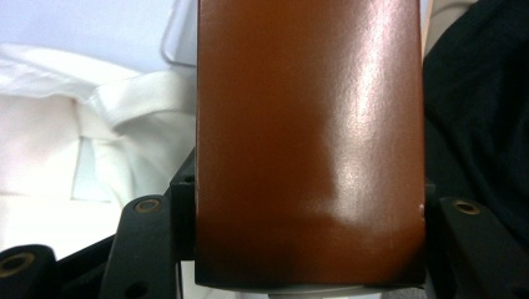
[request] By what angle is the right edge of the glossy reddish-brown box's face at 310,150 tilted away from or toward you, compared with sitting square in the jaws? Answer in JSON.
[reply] {"direction": "toward", "degrees": 3}
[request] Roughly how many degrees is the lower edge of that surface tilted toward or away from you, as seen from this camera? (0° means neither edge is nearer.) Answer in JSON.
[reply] {"direction": "toward", "degrees": 2}
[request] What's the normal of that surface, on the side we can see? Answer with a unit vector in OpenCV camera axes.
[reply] [-0.05, -0.03, -1.00]
